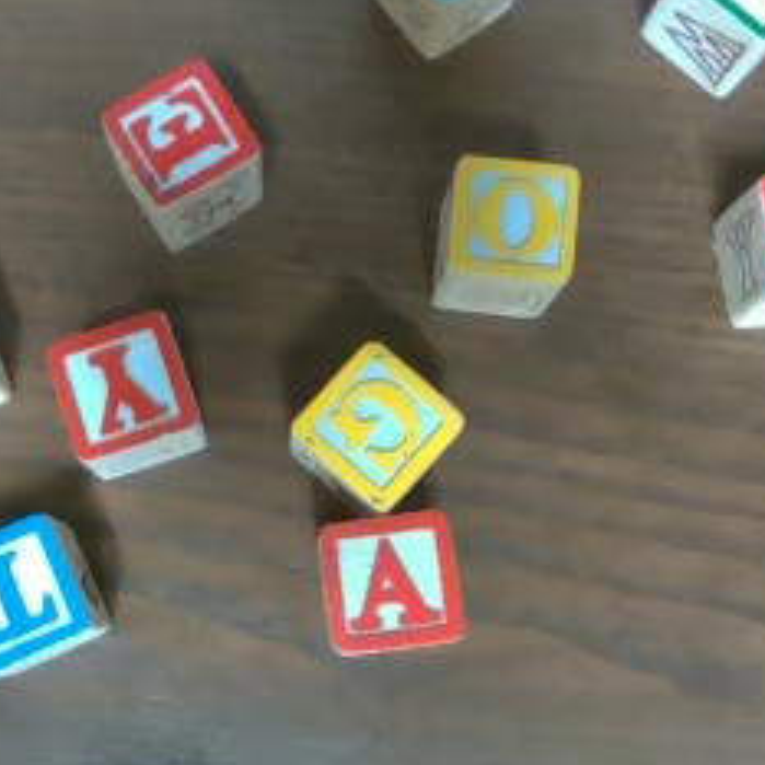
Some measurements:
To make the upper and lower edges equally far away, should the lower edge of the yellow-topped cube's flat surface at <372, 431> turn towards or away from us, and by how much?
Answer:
Turn it away from us by 11 degrees.
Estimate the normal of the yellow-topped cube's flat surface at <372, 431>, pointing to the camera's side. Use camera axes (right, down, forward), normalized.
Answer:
x=0.09, y=-0.23, z=-0.97
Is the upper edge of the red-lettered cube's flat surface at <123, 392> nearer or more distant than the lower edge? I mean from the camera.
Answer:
More distant.
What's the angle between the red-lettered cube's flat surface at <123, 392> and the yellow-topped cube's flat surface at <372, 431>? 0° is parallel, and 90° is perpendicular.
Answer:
0 degrees.
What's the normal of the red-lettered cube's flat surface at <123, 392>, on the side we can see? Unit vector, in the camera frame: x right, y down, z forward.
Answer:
x=0.08, y=-0.22, z=-0.97
